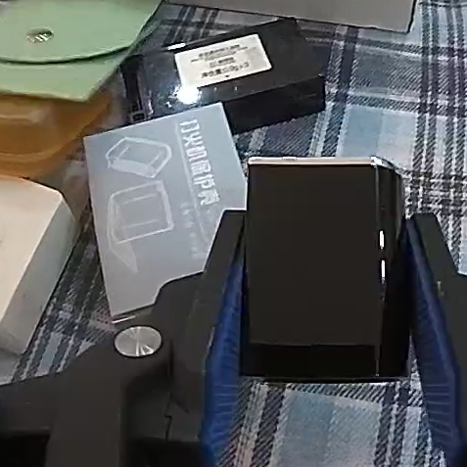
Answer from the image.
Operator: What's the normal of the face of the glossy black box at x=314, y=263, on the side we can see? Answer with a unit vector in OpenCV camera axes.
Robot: x=-0.14, y=-0.28, z=-0.95
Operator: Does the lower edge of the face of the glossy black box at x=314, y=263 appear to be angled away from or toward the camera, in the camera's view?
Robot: Toward
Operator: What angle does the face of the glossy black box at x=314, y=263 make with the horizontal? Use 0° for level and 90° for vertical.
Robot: 13°
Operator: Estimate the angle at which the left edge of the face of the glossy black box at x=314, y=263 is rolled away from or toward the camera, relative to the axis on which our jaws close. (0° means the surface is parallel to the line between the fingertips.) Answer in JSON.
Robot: {"direction": "none", "degrees": 0}
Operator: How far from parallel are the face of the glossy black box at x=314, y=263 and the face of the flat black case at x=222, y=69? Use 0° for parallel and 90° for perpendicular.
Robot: 13°
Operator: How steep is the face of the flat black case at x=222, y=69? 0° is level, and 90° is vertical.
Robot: 1°
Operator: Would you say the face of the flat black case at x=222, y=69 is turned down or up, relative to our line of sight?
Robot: Up
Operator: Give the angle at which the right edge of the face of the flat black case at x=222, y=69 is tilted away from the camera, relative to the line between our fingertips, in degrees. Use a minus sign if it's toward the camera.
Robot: 0
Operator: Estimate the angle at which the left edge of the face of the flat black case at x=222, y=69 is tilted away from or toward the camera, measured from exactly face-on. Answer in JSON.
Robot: {"direction": "away", "degrees": 9}
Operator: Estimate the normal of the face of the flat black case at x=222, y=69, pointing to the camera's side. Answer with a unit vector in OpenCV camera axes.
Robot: x=-0.11, y=-0.48, z=-0.87
